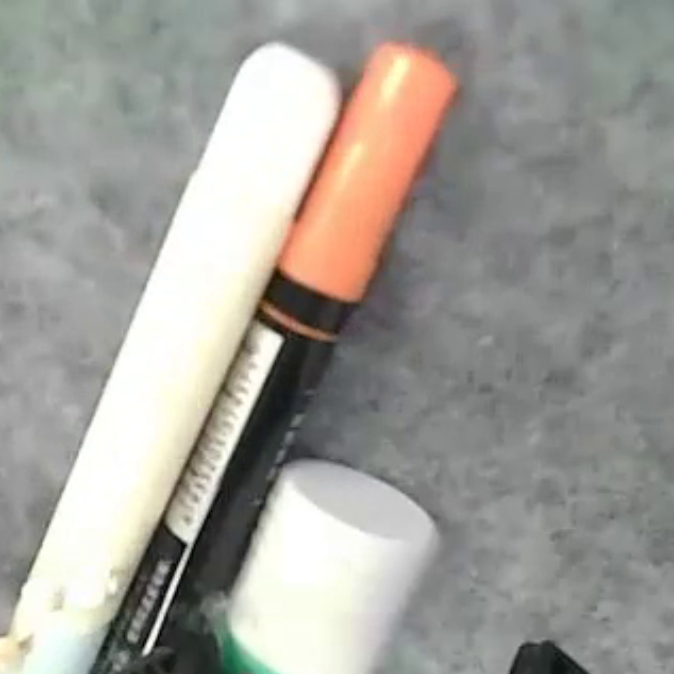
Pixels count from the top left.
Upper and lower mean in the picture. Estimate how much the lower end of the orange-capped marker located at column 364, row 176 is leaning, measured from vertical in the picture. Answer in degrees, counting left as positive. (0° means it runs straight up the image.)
25

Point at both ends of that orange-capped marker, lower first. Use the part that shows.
column 311, row 293 and column 423, row 48

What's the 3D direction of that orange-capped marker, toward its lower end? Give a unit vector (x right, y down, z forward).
(-0.43, 0.90, 0.12)

